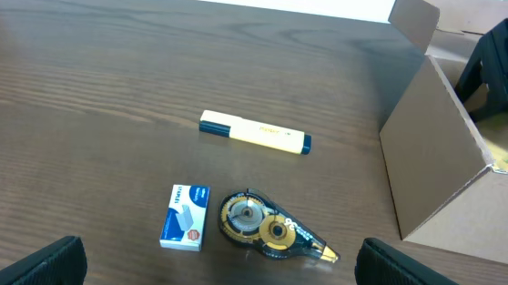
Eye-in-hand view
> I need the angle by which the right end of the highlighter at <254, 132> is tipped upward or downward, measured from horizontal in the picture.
Downward by 13°
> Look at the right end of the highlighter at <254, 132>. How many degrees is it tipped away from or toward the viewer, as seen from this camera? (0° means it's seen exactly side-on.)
Toward the viewer by 1°
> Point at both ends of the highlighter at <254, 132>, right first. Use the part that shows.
<311, 145> and <200, 120>
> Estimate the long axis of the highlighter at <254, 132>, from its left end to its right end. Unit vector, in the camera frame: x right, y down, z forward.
[0.97, 0.23, -0.02]
